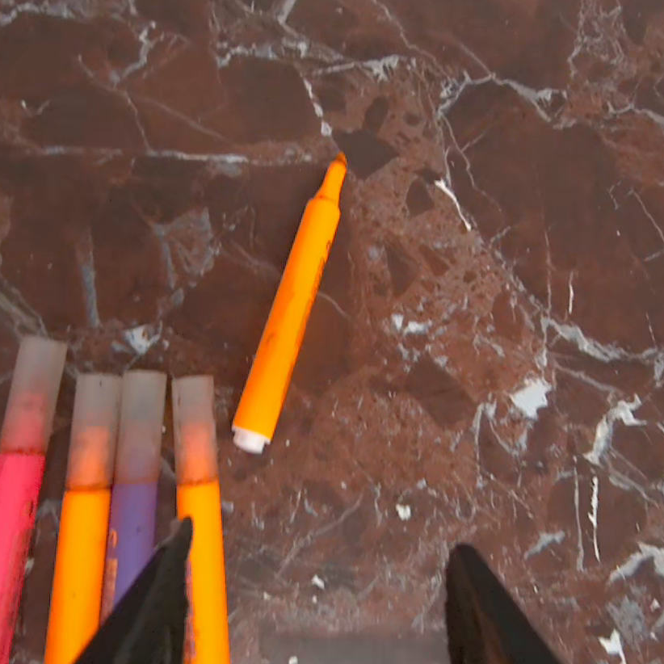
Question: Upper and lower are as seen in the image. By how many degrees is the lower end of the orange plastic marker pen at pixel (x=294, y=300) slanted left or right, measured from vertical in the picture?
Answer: 18 deg left

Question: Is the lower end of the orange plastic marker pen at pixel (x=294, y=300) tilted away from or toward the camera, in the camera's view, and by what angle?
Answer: 19 deg toward the camera

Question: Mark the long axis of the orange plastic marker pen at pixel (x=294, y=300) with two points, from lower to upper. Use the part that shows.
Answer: (x=245, y=451) and (x=341, y=154)

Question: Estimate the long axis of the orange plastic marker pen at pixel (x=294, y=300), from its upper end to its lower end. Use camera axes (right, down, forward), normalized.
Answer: (-0.29, 0.92, -0.27)

